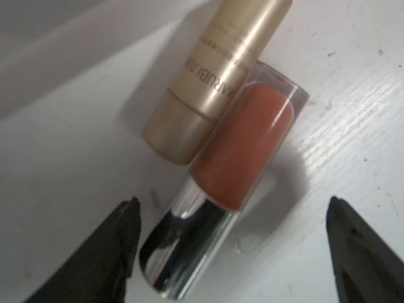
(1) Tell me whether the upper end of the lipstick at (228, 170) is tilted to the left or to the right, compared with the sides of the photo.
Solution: right
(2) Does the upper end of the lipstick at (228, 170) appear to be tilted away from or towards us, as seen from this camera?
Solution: towards
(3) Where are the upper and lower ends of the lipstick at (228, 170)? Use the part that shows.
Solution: (283, 75) and (156, 292)
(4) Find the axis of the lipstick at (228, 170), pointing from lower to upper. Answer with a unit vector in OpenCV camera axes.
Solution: (0.53, -0.81, -0.24)
